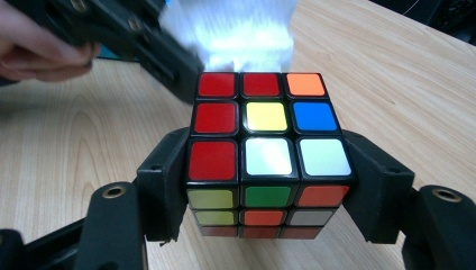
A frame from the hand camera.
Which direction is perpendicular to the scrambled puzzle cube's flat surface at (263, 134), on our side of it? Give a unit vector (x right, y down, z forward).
[0.00, -0.63, -0.78]
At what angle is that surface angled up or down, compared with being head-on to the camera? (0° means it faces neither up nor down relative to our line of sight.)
39 deg up
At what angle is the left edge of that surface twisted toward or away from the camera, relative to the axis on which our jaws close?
1 deg away
